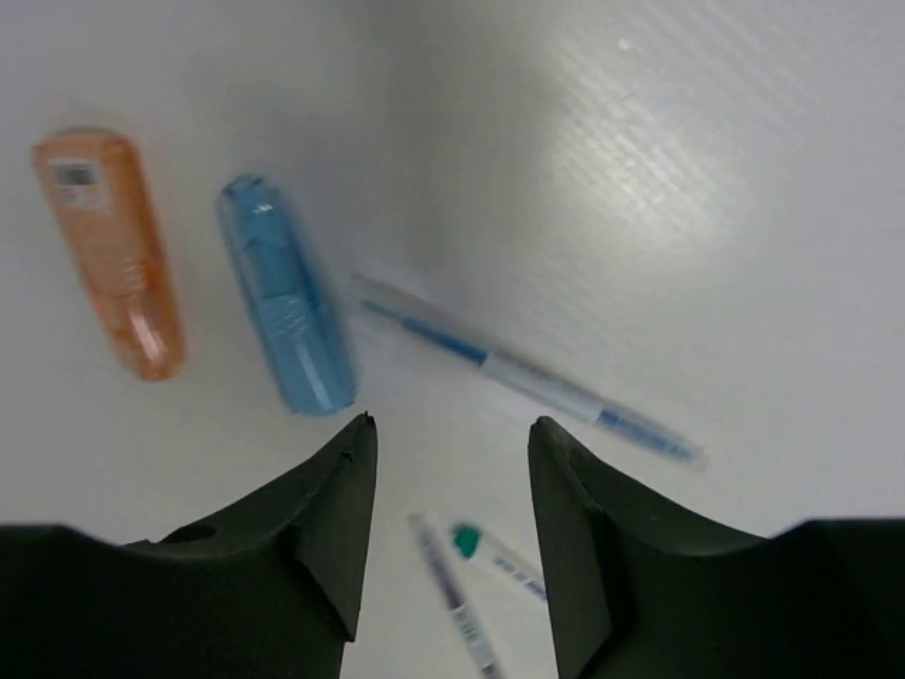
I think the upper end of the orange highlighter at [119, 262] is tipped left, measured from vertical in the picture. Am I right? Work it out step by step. Ends: upper [71, 130]; lower [162, 379]
Result: Yes
